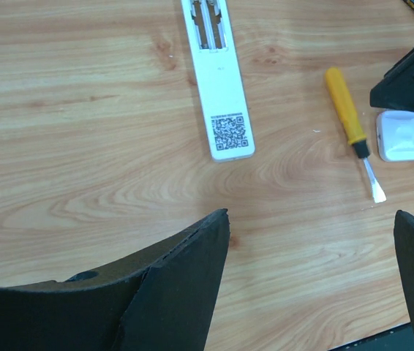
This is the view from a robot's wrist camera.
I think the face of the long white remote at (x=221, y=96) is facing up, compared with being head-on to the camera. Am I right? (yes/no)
Yes.
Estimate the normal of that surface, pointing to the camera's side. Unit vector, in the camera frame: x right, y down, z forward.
(-0.03, -0.10, -0.99)
